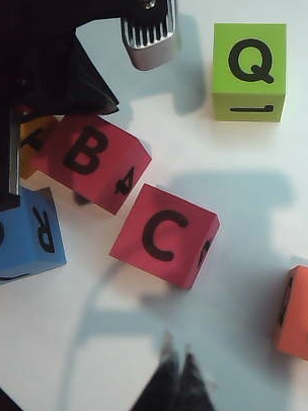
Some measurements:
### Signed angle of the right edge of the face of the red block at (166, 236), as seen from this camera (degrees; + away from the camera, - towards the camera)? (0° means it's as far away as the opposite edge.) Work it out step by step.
Normal (right, down, forward): (-0.19, -0.18, -0.96)
Result: -9

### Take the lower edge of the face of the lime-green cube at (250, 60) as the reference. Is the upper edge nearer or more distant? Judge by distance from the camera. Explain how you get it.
Normal (right, down, forward): (-0.19, -0.18, -0.97)
Result: More distant

